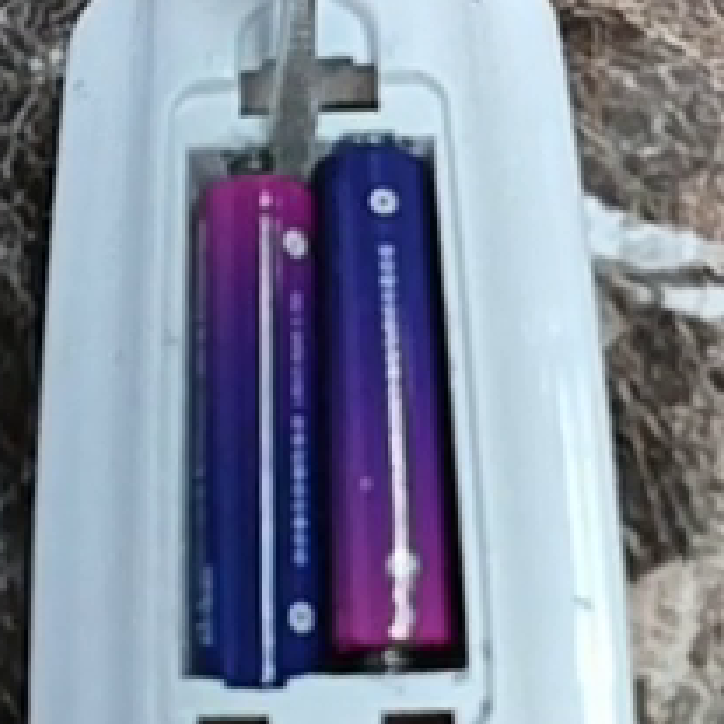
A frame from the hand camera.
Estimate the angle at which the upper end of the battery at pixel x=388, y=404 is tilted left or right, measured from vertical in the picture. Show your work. Ends: upper x=374, y=140; lower x=399, y=668
Result: 3 deg left
